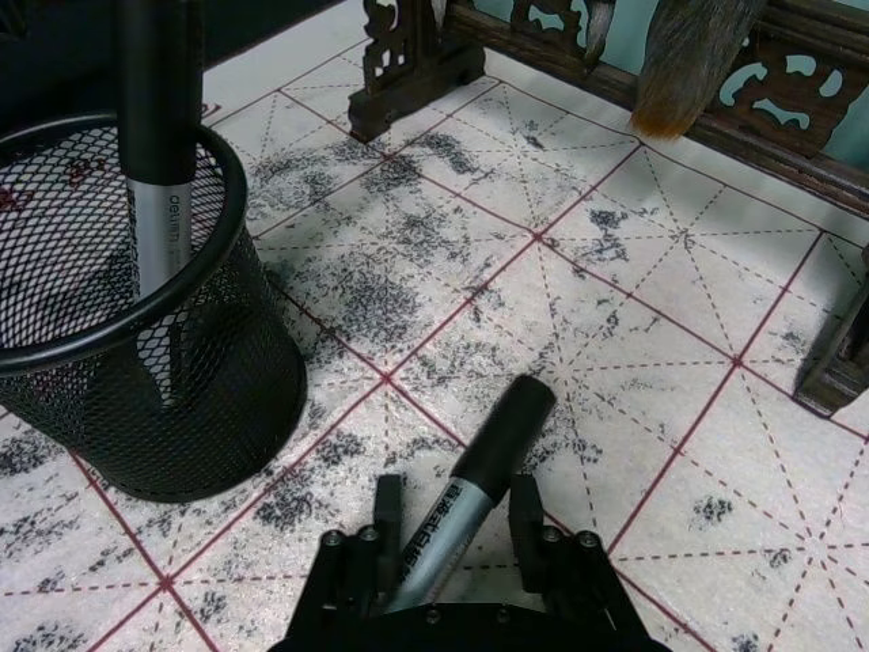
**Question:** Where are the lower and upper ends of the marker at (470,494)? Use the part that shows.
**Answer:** (394,618) and (539,381)

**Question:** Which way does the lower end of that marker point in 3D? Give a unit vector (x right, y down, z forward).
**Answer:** (-0.55, 0.70, -0.46)

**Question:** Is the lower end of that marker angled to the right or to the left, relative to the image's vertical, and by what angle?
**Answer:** 32 deg to the left

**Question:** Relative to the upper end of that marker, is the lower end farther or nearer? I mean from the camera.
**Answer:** Nearer

